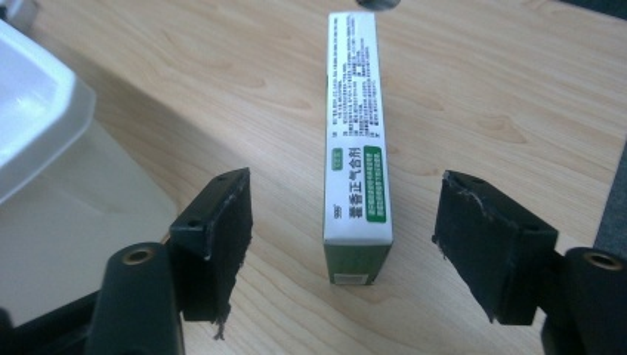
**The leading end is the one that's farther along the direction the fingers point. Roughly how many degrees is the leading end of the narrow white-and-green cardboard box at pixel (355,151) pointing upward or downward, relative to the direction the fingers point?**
45° up

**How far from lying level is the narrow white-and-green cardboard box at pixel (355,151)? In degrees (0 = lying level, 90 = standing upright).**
1°

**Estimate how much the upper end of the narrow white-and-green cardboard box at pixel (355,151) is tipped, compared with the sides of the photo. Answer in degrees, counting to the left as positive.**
1

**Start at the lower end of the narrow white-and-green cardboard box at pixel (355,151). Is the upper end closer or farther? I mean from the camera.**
farther

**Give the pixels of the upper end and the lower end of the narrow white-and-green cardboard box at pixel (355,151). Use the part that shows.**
(352,10) and (358,284)

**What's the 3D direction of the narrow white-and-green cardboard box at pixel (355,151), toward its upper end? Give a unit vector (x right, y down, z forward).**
x=0.04, y=-0.89, z=0.45

